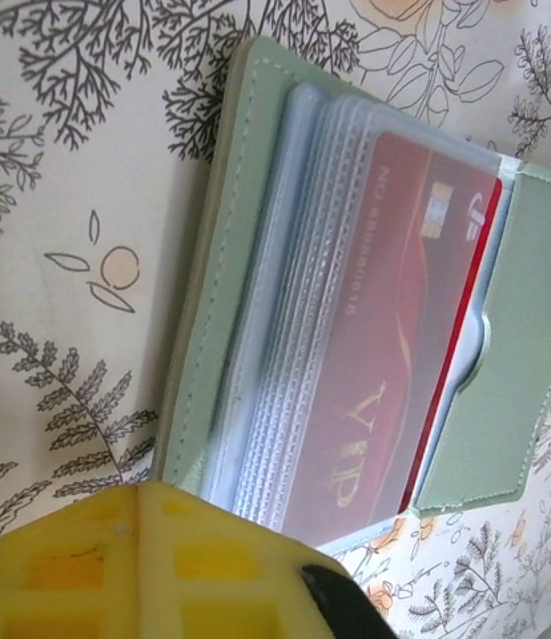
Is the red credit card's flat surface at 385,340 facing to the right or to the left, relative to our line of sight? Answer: To the right
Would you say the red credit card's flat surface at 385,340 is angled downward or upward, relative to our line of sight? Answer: Downward
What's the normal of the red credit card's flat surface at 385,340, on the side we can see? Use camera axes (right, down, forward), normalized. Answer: (0.74, 0.26, -0.62)
